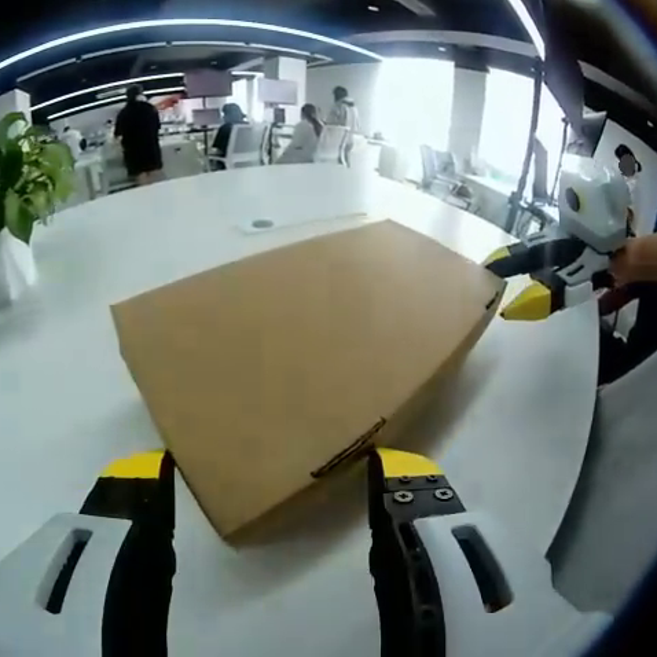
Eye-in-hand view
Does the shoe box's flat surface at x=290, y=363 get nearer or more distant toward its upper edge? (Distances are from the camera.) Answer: more distant
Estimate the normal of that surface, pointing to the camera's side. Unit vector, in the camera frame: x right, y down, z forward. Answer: [0.16, -0.73, -0.66]
